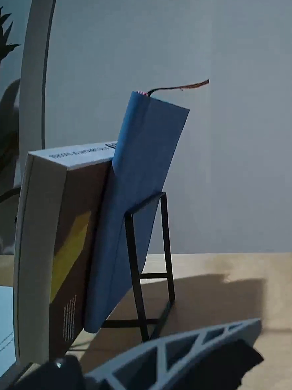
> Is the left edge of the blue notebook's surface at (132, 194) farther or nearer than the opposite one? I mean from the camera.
nearer
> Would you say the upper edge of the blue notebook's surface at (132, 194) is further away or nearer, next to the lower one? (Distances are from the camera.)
nearer
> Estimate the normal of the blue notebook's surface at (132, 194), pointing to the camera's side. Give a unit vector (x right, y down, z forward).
[0.91, 0.32, -0.26]
